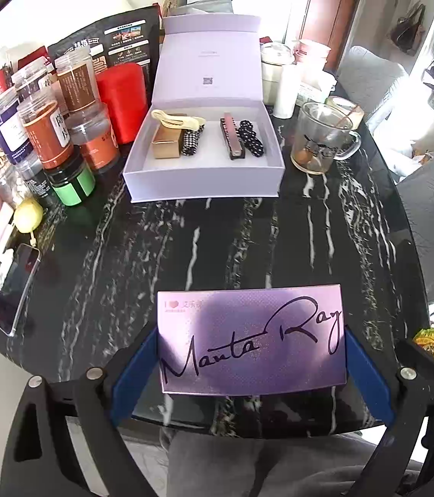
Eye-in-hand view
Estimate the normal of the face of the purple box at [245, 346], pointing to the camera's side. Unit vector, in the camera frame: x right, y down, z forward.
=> (-0.11, -0.27, -0.96)
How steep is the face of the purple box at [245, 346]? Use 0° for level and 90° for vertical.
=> 15 degrees
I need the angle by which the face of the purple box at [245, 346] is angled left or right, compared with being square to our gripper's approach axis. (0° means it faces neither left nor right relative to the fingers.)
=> 1 degree right
